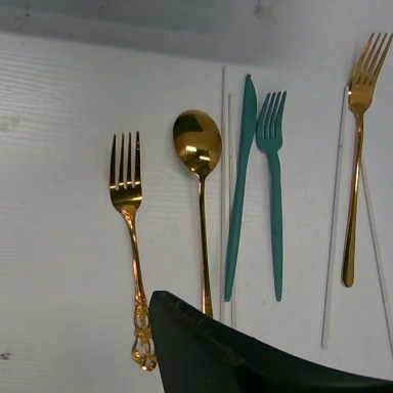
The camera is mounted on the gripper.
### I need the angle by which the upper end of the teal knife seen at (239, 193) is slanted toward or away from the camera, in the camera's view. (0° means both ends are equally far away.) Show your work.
Ends: upper (253, 74); lower (226, 301)
Axis, lower to upper (right, down, forward): (0.09, -0.99, 0.07)
Result: 5 deg away from the camera

